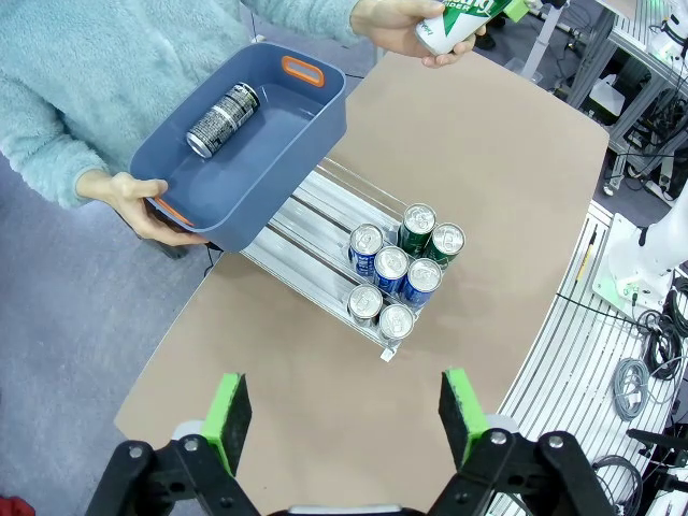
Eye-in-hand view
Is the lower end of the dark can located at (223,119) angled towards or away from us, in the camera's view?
towards

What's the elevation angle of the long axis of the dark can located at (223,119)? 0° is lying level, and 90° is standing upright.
1°

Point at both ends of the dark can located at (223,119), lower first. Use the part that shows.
(194,150) and (253,89)

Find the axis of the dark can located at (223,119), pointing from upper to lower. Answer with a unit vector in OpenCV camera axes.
[-0.59, 0.78, -0.21]

